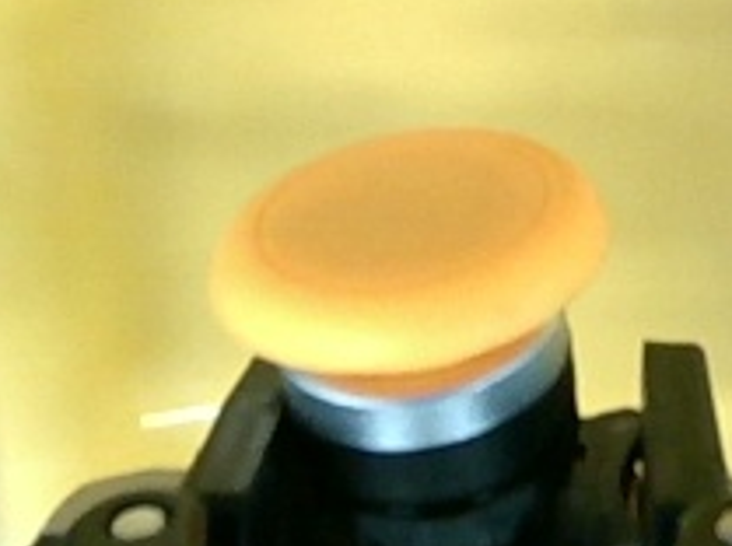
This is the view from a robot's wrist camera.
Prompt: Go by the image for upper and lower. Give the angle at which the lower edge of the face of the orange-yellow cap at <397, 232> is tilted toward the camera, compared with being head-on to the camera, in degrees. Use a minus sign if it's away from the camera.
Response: 54

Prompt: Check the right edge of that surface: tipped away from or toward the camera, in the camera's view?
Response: Toward

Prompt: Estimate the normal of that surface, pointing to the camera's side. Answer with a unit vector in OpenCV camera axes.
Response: [-0.18, -0.78, -0.60]

